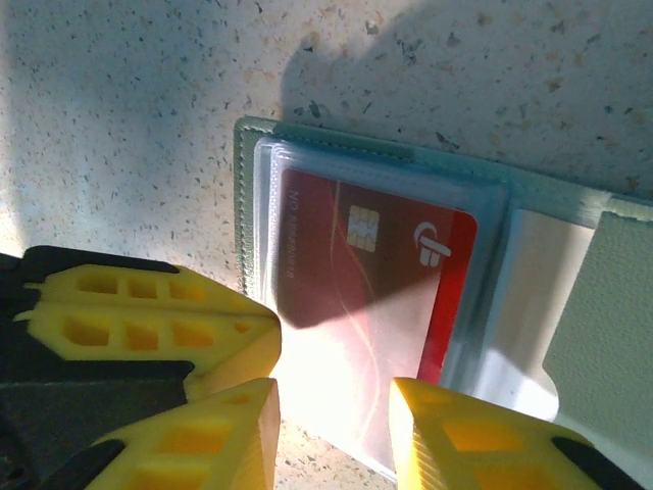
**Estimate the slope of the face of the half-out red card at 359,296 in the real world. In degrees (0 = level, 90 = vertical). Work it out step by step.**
Normal (right, down, forward): (-0.58, 0.31, -0.76)
Up: (-0.57, 0.29, -0.76)
Result: 1°

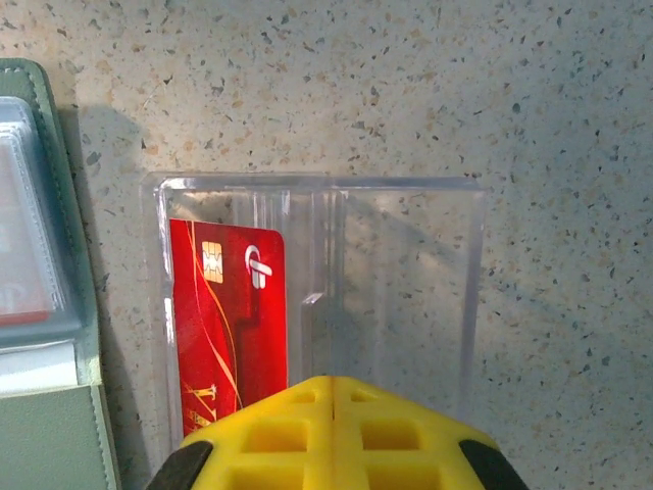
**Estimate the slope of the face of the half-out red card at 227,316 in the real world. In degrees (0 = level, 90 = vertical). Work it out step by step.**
Normal (right, down, forward): (-0.35, 0.22, -0.91)
Up: (0.12, 0.16, -0.98)
Result: 28°

